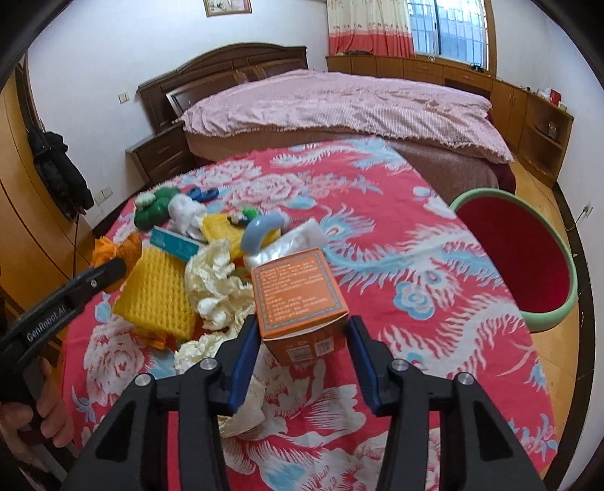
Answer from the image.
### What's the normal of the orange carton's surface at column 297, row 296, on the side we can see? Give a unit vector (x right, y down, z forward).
x=-0.16, y=-0.73, z=-0.66

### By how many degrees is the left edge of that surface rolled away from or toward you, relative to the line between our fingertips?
10° away from me

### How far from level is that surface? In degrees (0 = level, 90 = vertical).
3°

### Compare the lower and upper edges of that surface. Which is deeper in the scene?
The upper edge

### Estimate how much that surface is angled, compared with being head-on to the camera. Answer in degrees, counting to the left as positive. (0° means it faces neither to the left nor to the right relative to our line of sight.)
13

